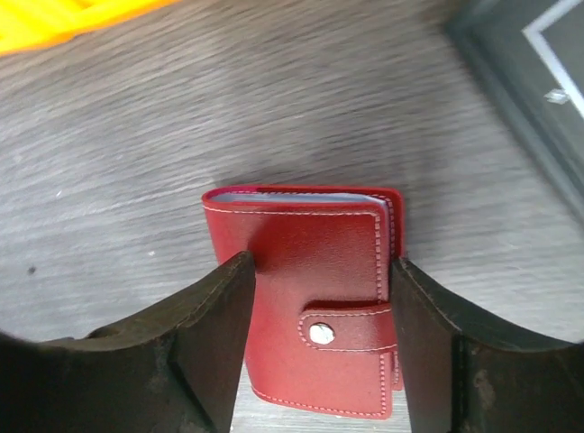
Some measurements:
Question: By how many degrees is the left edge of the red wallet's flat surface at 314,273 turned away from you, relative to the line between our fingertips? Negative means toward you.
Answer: 15

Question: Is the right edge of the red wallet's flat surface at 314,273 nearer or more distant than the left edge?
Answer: nearer

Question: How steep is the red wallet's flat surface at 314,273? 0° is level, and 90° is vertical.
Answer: 3 degrees

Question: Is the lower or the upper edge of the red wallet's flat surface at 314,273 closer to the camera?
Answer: the upper edge

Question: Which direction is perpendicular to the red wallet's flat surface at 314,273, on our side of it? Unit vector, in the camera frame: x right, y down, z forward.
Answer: (-0.34, 0.41, -0.85)

